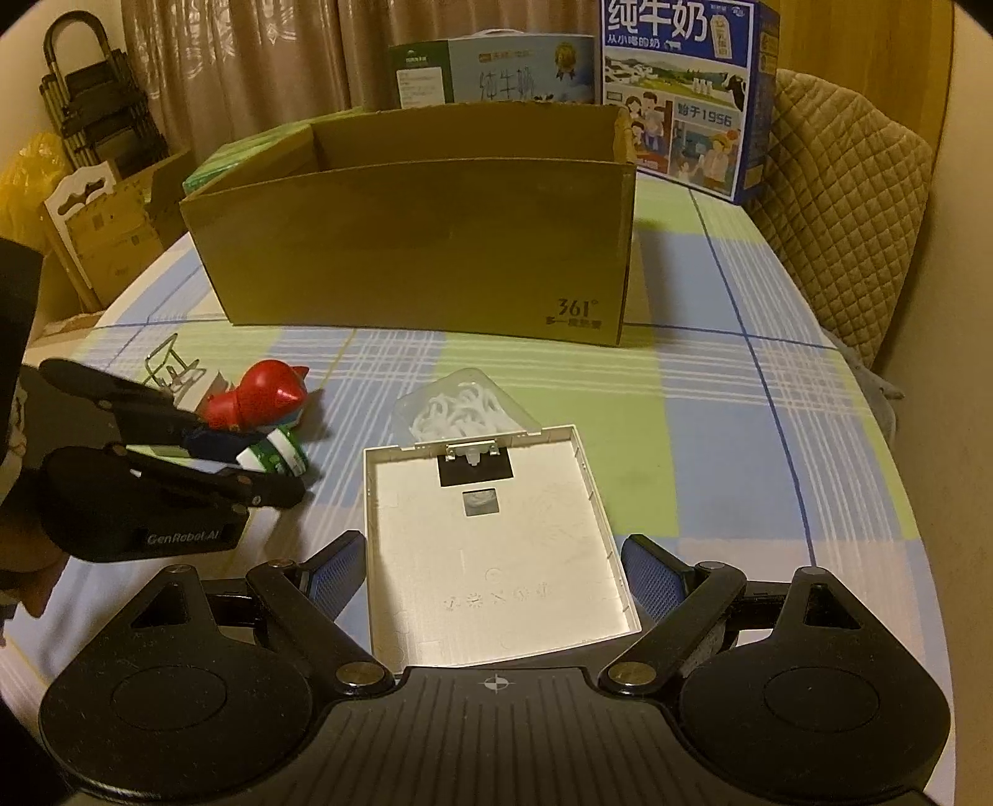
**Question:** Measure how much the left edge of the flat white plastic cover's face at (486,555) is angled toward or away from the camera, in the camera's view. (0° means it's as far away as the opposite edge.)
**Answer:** 0°

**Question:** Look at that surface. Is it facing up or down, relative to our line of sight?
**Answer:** up

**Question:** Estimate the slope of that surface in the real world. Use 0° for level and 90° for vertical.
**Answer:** 6°

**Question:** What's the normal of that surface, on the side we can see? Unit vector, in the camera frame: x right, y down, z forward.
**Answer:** [0.02, -0.65, -0.76]

